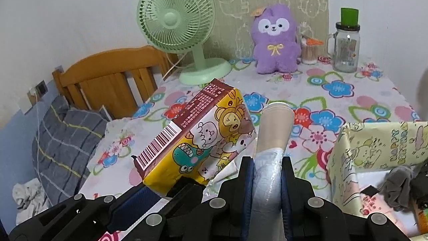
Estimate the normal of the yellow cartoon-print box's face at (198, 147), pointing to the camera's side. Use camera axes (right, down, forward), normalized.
x=0.57, y=0.37, z=-0.74
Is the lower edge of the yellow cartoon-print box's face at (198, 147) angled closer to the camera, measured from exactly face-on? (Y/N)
N
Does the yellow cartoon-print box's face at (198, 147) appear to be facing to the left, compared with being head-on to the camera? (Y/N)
N
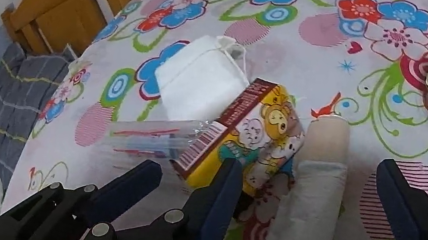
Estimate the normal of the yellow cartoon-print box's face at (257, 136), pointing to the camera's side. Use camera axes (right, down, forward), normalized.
x=0.42, y=0.19, z=-0.89
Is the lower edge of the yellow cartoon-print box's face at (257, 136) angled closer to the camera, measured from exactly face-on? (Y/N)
N
